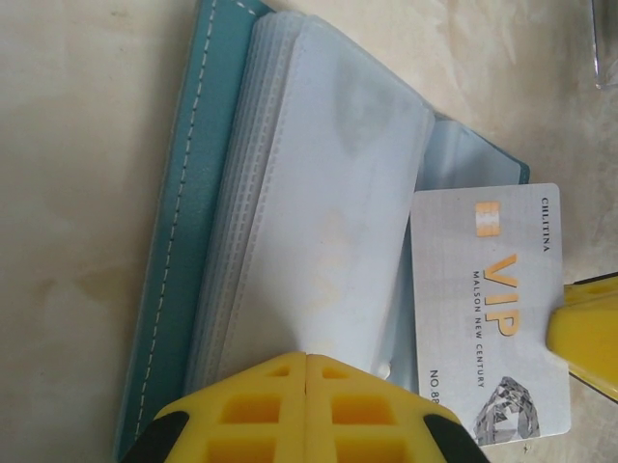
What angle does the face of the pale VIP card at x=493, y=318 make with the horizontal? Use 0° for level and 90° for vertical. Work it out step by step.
Normal (right, down, forward): x=0.13, y=0.03, z=-0.99
Up: x=0.62, y=0.07, z=-0.78
Result: 31°
